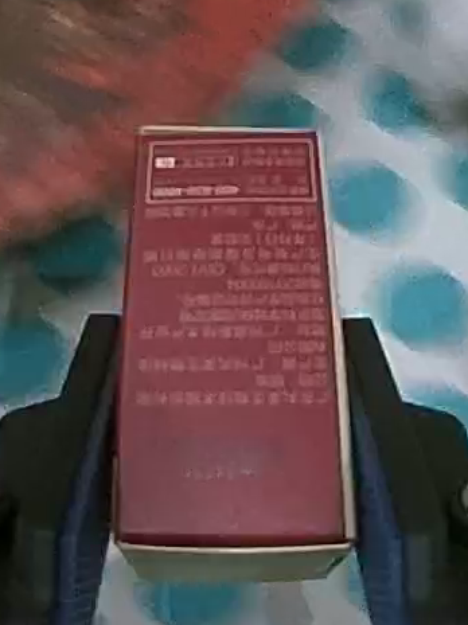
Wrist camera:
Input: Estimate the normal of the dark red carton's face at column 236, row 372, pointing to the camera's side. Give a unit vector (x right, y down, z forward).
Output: [-0.06, -0.44, -0.90]
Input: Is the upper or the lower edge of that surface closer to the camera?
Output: lower
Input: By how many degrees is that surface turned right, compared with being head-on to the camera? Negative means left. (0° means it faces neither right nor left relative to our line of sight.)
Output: -4
